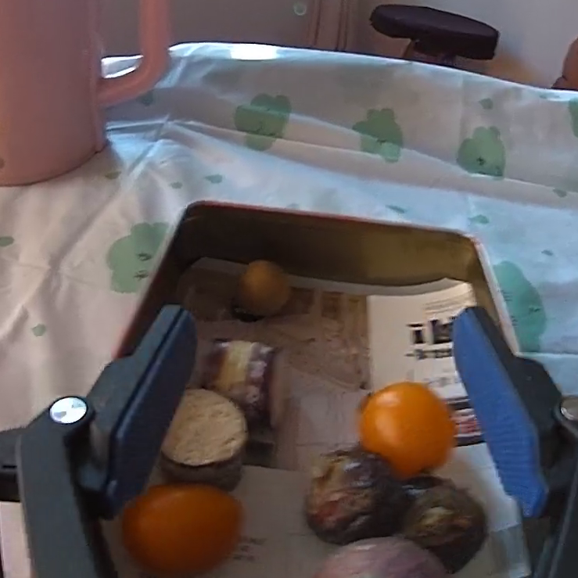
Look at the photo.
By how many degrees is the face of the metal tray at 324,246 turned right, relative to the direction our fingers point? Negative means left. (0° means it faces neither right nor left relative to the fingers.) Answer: -3
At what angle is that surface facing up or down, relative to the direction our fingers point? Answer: down by 18°
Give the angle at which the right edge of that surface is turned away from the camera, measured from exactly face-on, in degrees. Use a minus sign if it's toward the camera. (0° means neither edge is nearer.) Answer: -3
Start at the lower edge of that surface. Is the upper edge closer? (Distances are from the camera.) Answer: yep
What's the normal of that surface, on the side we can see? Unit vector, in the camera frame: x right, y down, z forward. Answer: (-0.09, 0.71, -0.70)
